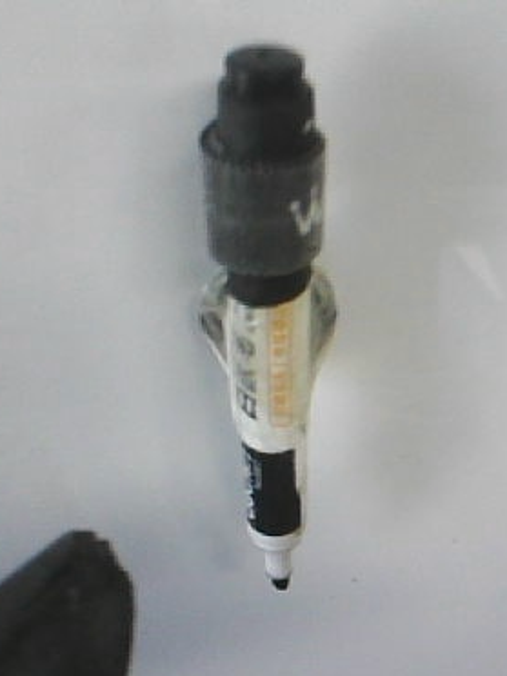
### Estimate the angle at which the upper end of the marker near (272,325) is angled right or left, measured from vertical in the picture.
1° left

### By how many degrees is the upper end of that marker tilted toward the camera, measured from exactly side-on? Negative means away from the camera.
42

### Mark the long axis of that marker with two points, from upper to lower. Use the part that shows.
(268,46) and (275,590)

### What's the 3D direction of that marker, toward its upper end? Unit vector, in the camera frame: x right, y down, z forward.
(-0.02, -0.78, -0.63)

